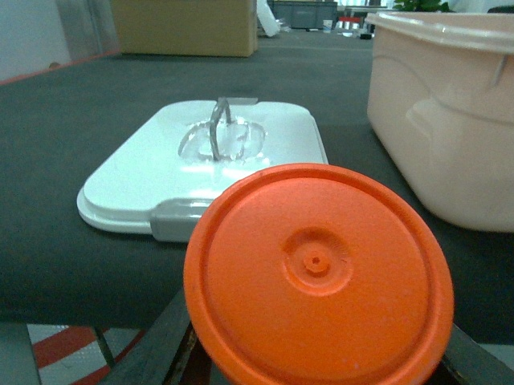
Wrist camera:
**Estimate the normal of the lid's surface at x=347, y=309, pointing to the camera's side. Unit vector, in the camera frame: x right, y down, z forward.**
x=-0.03, y=-0.28, z=-0.96

